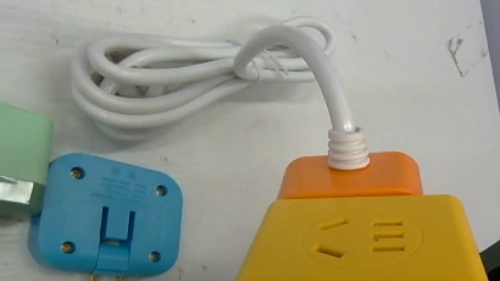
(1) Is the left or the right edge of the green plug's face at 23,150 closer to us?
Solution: left
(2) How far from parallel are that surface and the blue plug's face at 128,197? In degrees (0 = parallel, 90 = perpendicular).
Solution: 4°
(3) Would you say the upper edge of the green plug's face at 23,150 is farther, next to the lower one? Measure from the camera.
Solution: yep
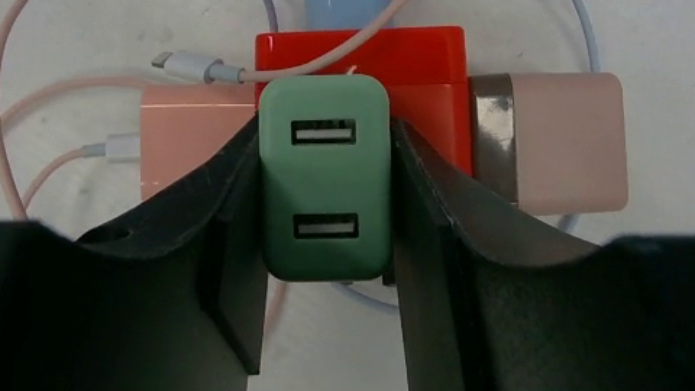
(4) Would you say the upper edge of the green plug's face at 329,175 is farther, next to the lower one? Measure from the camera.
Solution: nope
